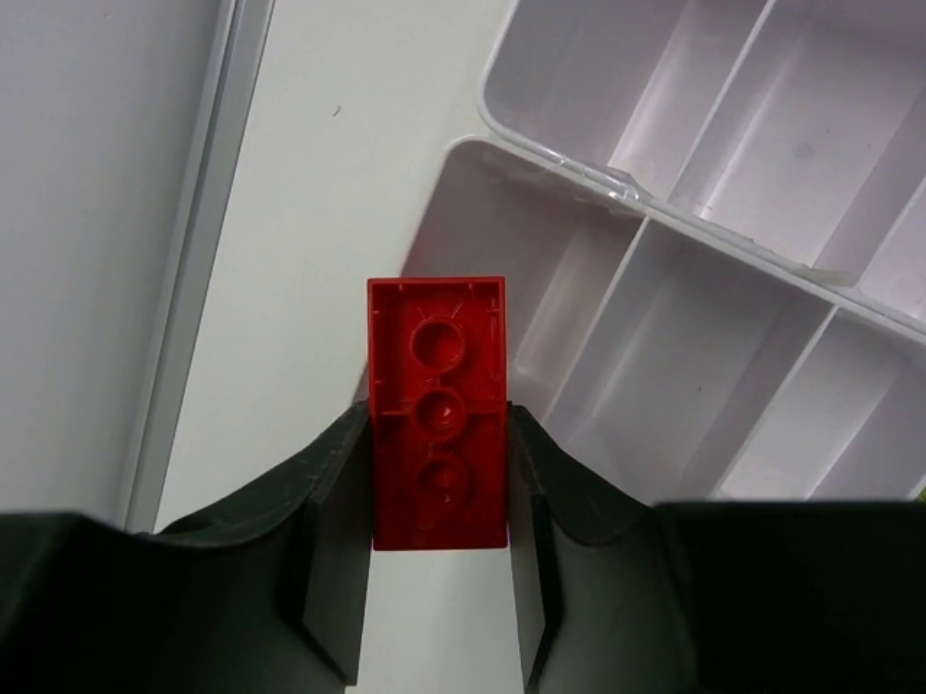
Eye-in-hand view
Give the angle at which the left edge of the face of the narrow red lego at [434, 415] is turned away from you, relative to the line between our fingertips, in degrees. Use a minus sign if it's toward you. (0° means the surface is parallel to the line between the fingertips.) -2
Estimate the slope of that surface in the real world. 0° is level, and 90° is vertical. 28 deg
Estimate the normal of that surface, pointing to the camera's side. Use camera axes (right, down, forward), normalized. x=0.02, y=-0.03, z=-1.00
